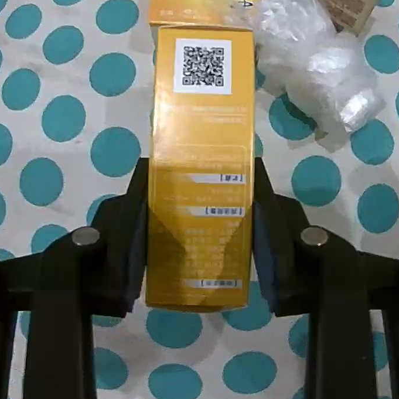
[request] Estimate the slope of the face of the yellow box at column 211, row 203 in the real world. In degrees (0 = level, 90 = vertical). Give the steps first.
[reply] Normal (right, down, forward): (0.01, 0.08, -1.00)
Up: (-0.02, -0.06, -1.00)
Result: 8°
